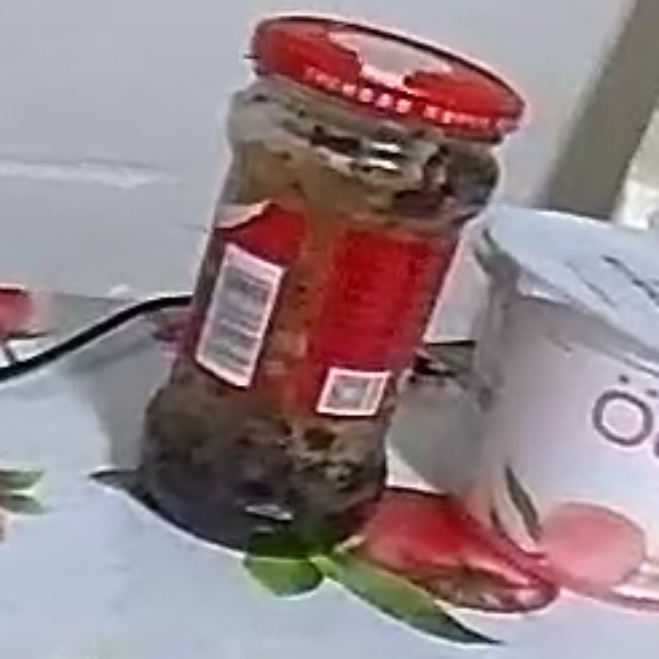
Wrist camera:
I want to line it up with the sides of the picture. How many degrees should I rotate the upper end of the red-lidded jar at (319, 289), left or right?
turn it left by 17 degrees
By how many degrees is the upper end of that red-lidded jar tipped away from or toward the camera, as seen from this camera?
toward by 20 degrees
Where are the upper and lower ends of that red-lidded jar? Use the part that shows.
(398, 33) and (242, 549)
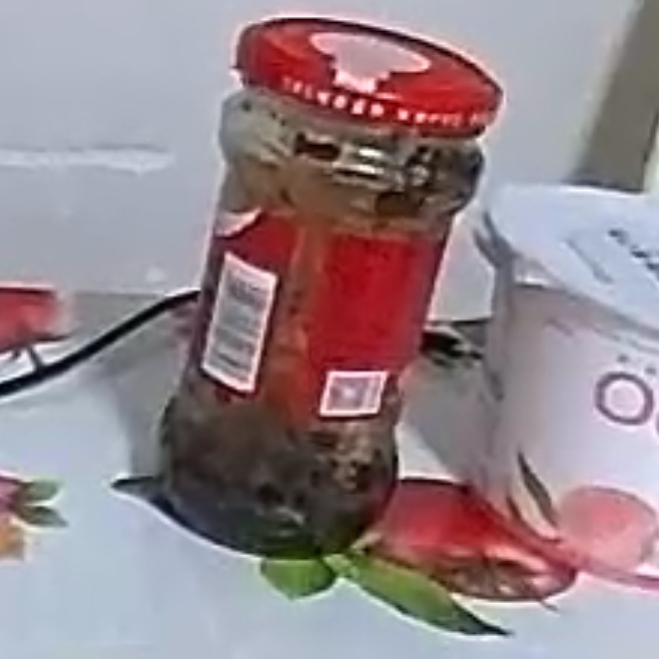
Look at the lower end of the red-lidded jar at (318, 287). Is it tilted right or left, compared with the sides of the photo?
left
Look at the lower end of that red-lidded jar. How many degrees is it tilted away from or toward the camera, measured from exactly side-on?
away by 22 degrees
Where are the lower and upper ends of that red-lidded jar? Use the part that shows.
(255, 550) and (382, 27)
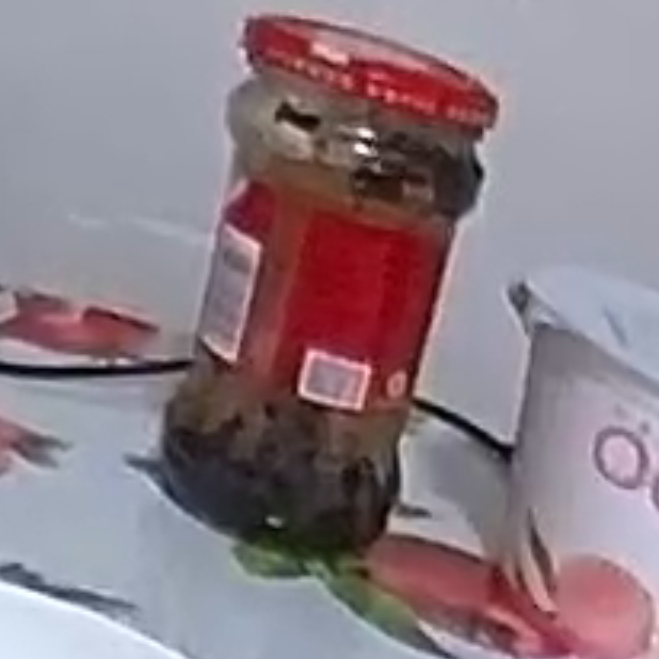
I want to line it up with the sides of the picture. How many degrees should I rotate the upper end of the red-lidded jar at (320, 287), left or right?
turn it left by 15 degrees
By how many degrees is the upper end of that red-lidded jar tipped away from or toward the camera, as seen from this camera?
toward by 14 degrees
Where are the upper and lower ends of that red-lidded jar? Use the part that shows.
(381, 37) and (250, 539)
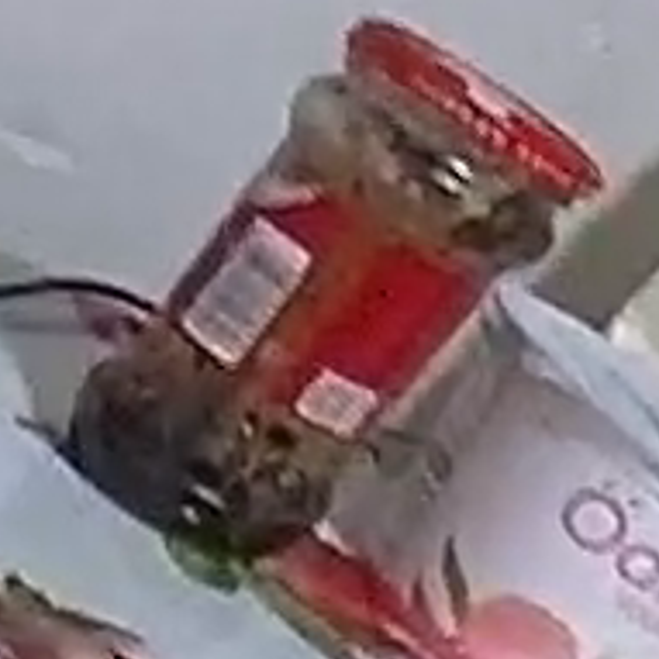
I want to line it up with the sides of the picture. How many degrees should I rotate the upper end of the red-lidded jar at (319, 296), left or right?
turn it left by 38 degrees
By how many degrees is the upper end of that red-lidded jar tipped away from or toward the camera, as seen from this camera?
toward by 11 degrees
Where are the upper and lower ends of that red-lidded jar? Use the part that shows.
(492, 79) and (150, 521)
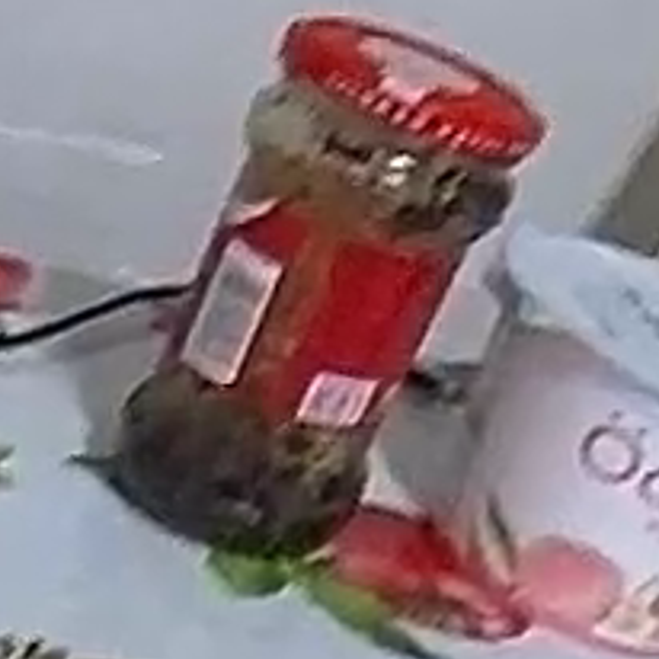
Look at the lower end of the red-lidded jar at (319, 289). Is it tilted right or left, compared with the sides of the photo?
left
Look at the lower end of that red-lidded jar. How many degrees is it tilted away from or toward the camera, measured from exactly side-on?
away by 20 degrees
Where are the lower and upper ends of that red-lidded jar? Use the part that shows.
(210, 541) and (433, 42)
